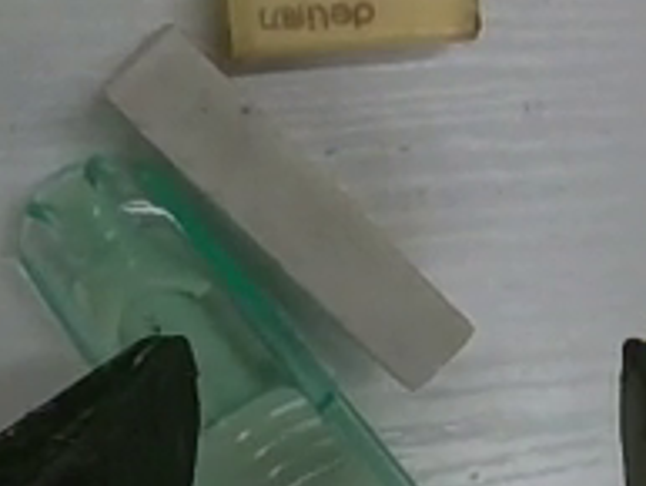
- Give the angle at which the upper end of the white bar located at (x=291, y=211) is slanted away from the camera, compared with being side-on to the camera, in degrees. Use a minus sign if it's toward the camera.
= -12
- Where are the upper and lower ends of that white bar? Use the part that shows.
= (x=133, y=52) and (x=444, y=365)
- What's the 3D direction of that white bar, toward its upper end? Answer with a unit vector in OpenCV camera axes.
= [-0.68, -0.69, -0.24]
